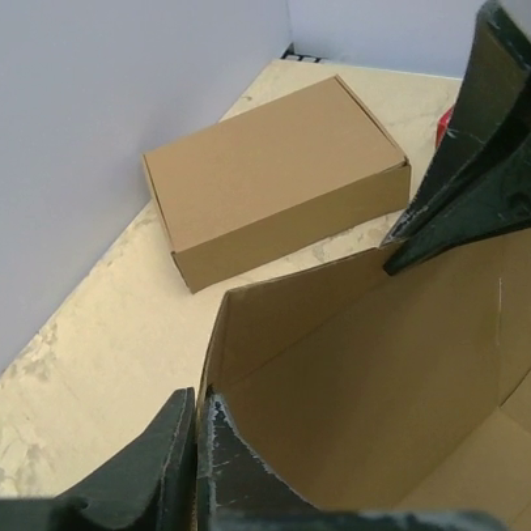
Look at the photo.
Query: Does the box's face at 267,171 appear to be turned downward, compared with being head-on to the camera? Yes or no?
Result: No.
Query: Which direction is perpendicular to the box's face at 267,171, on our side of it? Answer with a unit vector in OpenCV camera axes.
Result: [-0.18, -0.61, -0.77]
